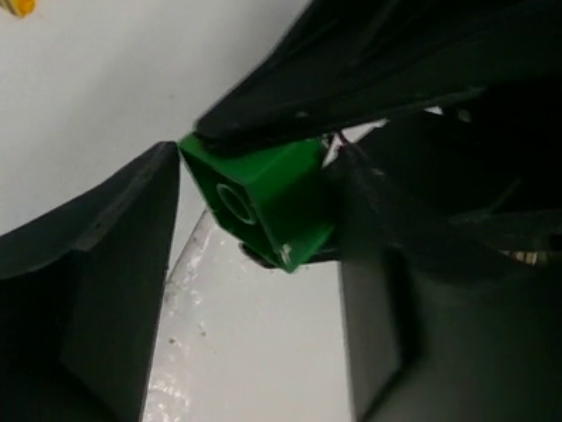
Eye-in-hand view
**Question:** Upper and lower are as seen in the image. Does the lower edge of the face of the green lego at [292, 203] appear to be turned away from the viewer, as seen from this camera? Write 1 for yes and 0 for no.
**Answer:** 1

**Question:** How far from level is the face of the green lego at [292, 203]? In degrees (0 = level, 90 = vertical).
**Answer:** 17°

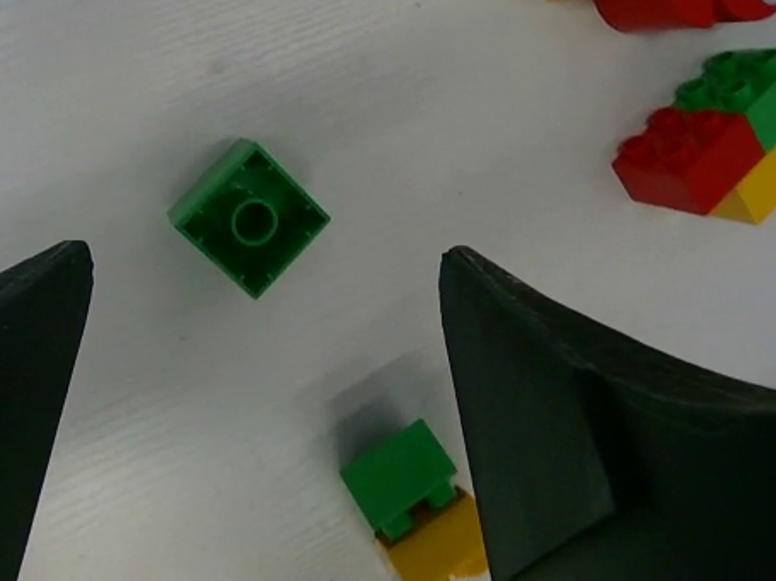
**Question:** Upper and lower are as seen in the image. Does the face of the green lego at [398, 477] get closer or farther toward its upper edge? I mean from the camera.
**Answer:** farther

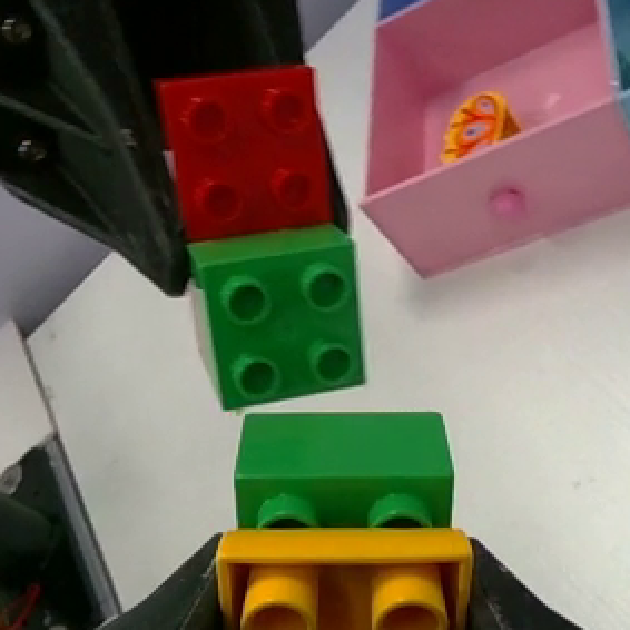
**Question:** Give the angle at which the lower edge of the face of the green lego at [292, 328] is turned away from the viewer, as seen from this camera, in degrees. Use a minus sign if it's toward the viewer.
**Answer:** 14

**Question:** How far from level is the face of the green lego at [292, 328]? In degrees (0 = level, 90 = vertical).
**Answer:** 68°

